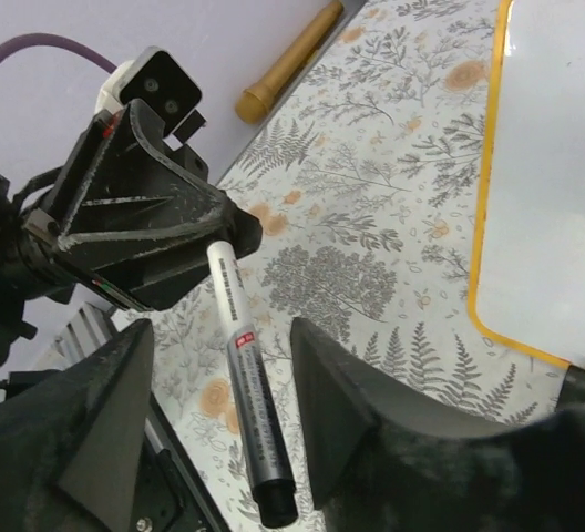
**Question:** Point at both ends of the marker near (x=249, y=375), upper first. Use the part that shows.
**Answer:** (x=219, y=241) and (x=283, y=526)

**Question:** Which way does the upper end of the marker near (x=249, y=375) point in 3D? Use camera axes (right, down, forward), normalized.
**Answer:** (-0.25, -0.62, 0.74)

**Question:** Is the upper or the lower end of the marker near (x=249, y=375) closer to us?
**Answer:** lower

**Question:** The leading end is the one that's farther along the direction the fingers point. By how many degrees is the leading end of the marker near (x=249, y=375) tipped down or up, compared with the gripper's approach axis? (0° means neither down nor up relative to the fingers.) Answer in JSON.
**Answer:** {"direction": "down", "degrees": 11}

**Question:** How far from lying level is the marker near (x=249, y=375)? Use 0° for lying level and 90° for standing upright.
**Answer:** 3°

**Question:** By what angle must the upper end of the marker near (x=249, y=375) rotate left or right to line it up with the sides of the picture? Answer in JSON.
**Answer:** {"turn": "right", "degrees": 13}

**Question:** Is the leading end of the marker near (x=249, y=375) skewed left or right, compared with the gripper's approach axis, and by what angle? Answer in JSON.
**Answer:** {"direction": "left", "degrees": 8}

